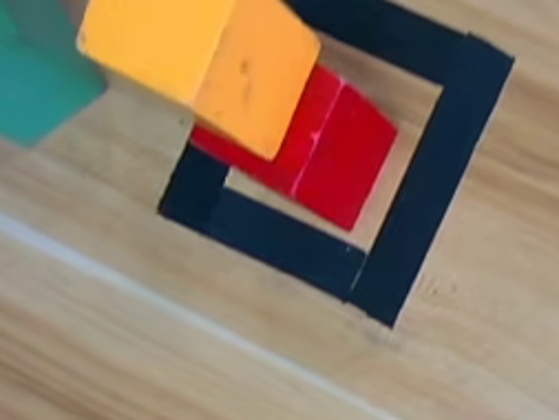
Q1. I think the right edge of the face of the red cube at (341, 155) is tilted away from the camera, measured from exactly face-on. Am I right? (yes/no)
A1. Yes

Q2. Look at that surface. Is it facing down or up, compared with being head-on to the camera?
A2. Down

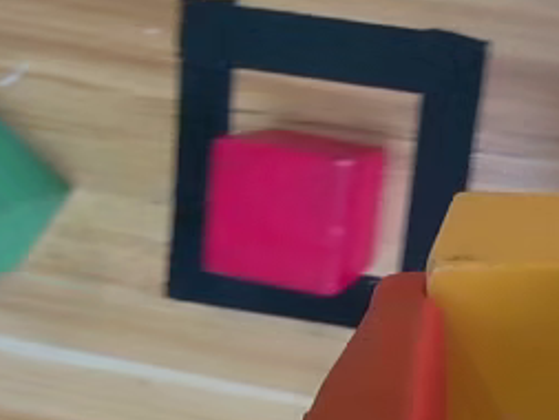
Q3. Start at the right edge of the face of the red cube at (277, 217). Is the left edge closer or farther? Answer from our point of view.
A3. Farther

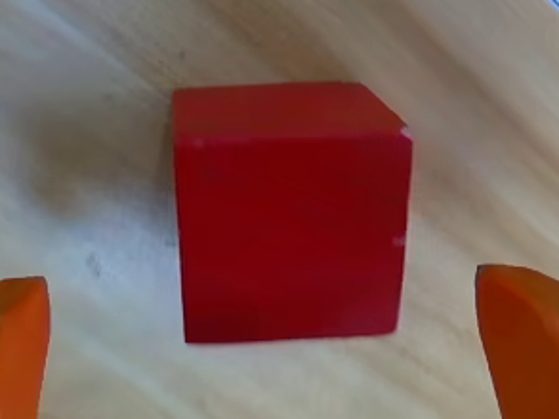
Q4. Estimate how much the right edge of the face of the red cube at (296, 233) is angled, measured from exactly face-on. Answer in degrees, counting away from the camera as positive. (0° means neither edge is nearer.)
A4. 9

